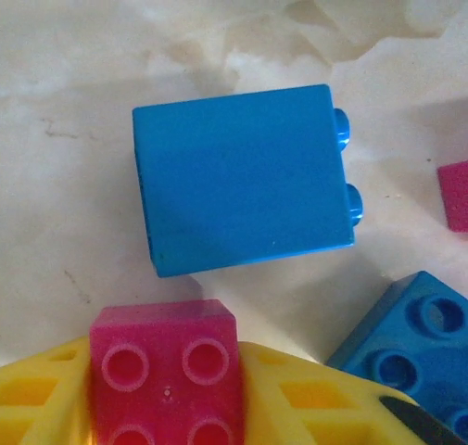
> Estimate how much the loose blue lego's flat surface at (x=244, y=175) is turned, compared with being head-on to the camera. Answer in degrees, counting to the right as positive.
16
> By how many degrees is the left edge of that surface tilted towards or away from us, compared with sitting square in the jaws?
4° towards
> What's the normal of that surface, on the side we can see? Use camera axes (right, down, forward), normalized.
(0.24, -0.04, -0.97)
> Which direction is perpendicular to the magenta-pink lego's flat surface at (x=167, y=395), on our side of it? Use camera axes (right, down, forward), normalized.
(0.19, -0.07, -0.98)
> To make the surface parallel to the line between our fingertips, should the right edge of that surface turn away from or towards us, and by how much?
turn it 1° towards us
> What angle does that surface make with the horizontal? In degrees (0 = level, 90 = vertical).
4°
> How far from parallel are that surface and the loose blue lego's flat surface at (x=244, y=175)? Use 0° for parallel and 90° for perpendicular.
3°
